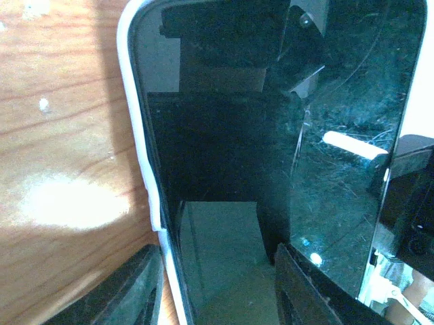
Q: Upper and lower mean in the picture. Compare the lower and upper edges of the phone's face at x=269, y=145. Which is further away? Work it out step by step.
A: Normal (right, down, forward): x=0.10, y=0.37, z=-0.92
Result: The lower edge
